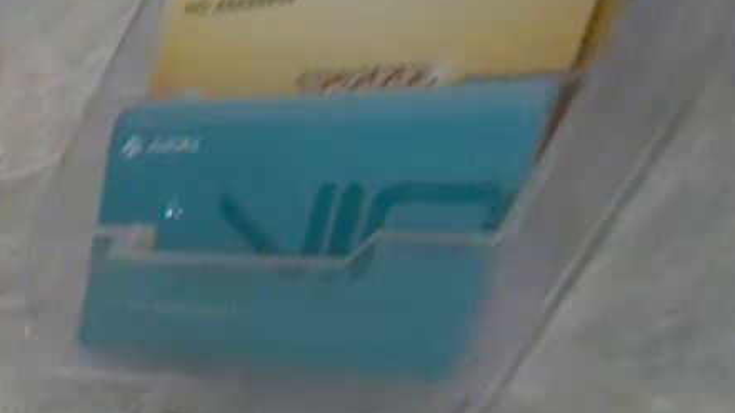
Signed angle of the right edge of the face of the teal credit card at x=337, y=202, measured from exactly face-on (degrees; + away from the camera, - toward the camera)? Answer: -21
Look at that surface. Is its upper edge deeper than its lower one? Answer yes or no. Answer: No
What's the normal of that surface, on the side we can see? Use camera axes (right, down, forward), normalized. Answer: (-0.33, 0.16, -0.93)
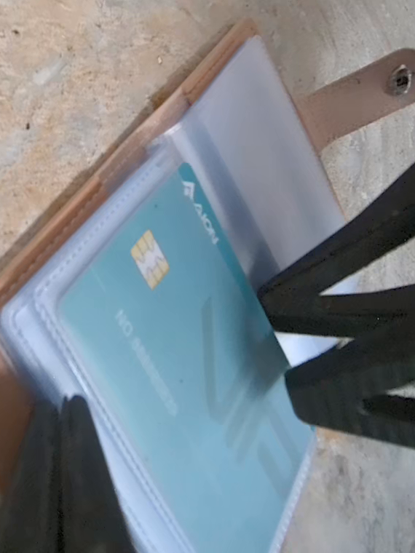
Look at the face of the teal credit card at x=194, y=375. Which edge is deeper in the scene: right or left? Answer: The right edge
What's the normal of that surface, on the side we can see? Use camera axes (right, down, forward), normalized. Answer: (0.79, -0.02, -0.61)
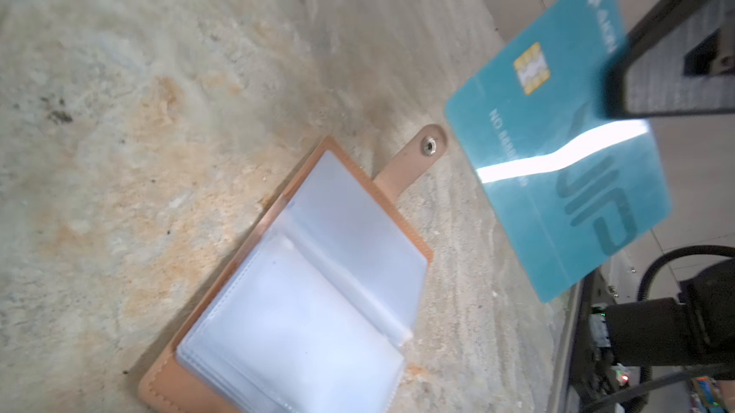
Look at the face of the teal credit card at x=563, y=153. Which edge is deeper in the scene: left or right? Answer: The right edge
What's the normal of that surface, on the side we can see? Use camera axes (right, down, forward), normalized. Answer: (0.24, 0.13, -0.96)
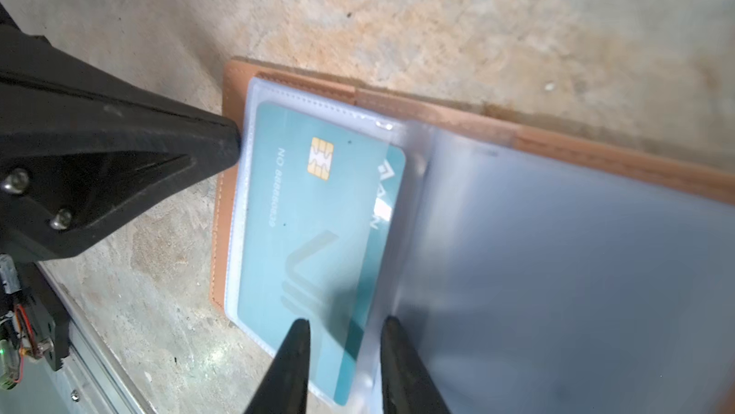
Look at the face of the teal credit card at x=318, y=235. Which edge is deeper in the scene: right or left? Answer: The left edge
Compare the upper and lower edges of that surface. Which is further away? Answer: The lower edge
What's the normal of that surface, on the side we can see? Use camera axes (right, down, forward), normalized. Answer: (-0.47, 0.27, -0.84)
